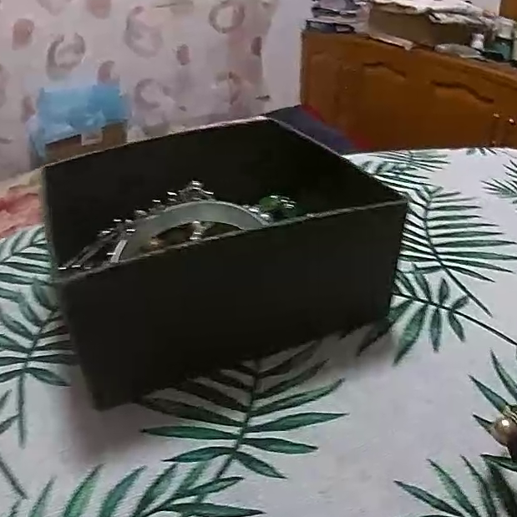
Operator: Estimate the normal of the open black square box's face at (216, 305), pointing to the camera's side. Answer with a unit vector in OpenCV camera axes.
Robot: [0.39, 0.48, -0.79]
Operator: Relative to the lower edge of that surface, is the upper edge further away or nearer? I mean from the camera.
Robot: nearer
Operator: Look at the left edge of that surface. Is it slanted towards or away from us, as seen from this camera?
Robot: towards
